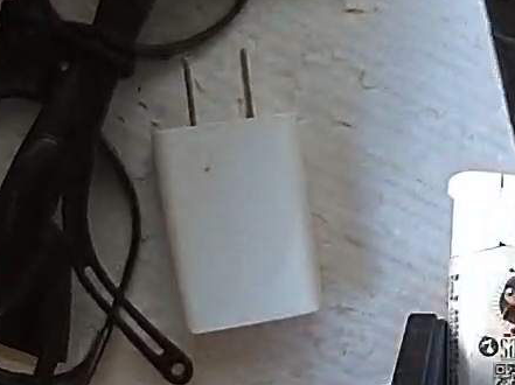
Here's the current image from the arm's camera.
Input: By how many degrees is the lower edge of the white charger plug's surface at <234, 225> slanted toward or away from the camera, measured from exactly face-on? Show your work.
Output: Normal (right, down, forward): [0.05, 0.03, -1.00]
Result: 4 degrees away.
